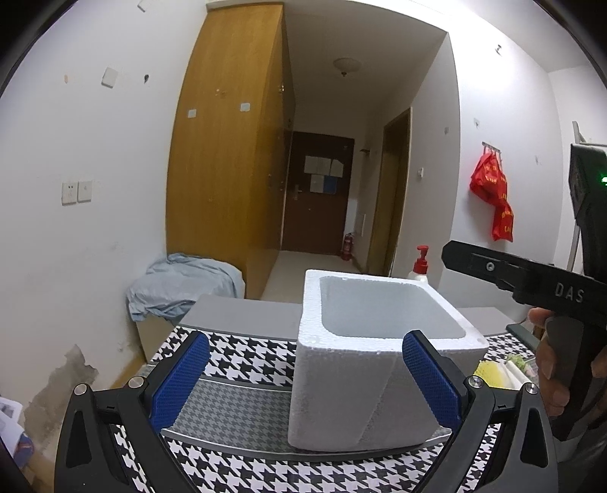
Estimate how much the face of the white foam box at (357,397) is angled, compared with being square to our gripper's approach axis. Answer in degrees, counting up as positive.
-1
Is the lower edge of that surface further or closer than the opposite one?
Further.
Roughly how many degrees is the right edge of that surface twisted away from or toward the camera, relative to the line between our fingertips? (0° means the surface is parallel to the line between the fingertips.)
3 deg toward the camera.
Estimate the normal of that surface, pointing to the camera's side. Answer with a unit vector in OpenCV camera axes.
[-0.05, 0.22, -0.98]
